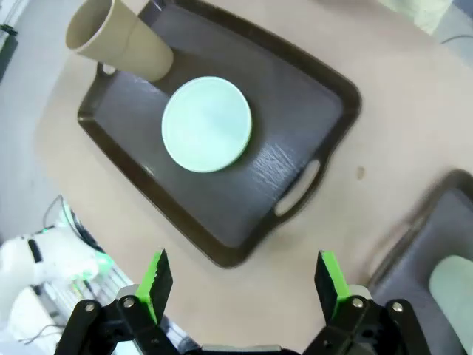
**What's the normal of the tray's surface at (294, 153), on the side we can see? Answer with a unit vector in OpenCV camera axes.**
(-0.30, -0.01, -0.95)

